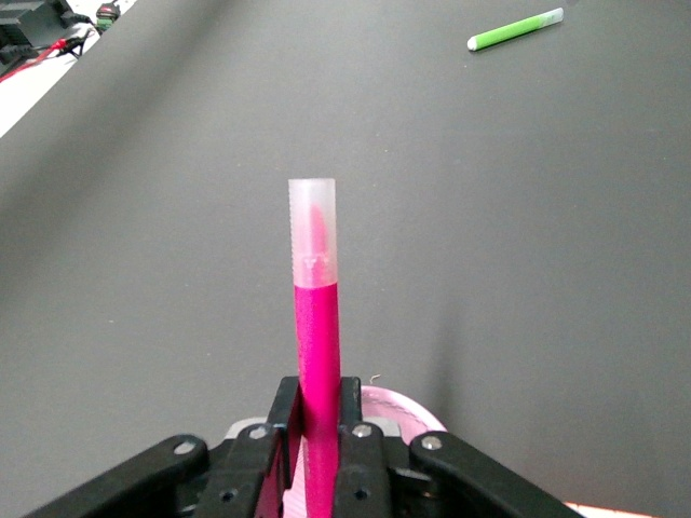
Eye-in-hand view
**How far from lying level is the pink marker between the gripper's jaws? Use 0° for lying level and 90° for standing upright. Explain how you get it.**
Ends: upper (311, 179); lower (325, 517)
Axis, lower to upper (right, down, forward): [-0.03, -1.00, -0.09]
Up: [-0.15, -0.60, -0.78]
Result: 43°.

